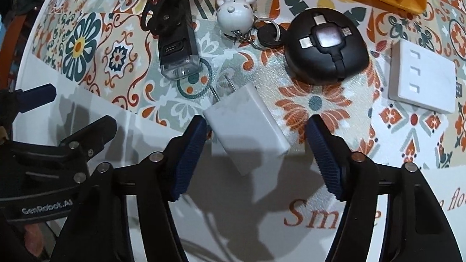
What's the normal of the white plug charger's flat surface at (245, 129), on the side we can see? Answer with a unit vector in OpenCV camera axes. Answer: (-0.20, 0.05, -0.98)
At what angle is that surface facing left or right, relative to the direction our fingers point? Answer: Left by 6 degrees.
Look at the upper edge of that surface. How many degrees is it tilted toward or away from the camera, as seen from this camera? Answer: Toward the camera by 3 degrees.
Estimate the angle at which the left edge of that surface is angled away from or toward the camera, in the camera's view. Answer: Away from the camera by 8 degrees.
